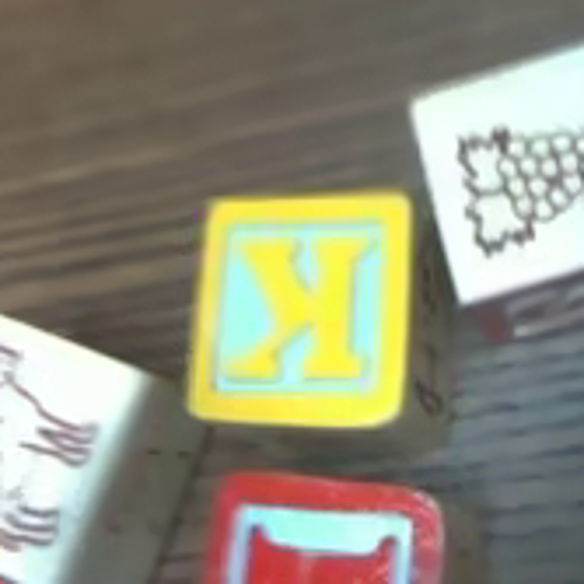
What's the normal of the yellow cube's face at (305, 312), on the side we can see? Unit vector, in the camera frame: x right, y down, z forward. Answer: [-0.31, -0.23, -0.92]
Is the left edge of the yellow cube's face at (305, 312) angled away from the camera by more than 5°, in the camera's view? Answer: yes
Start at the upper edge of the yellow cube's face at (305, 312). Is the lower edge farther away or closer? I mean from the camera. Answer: closer
